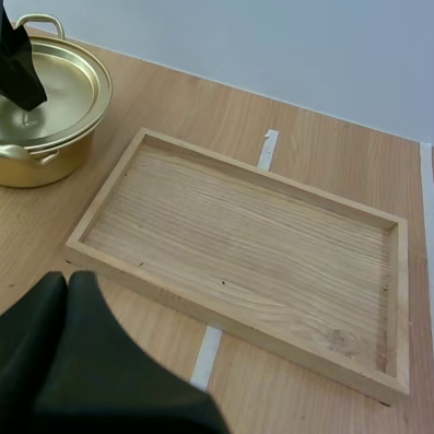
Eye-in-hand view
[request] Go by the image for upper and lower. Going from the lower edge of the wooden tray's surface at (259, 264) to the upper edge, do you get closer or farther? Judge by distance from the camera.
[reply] farther
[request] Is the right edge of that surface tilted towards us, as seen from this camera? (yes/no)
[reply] no
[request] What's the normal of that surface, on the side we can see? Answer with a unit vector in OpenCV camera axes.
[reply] x=0.22, y=-0.58, z=-0.78
